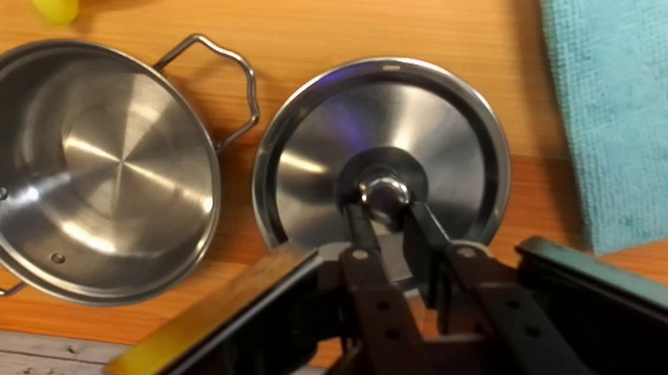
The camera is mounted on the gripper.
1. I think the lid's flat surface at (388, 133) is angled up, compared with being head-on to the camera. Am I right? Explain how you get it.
Normal (right, down, forward): x=-0.02, y=0.32, z=-0.95
Result: no
